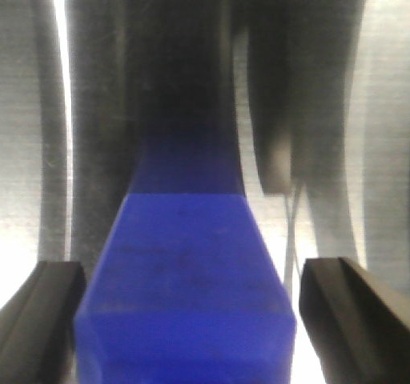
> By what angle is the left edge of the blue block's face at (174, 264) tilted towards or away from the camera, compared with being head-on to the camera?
away from the camera by 3 degrees
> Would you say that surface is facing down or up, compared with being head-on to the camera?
up
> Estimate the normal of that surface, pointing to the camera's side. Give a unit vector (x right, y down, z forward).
x=0.01, y=-0.92, z=-0.40
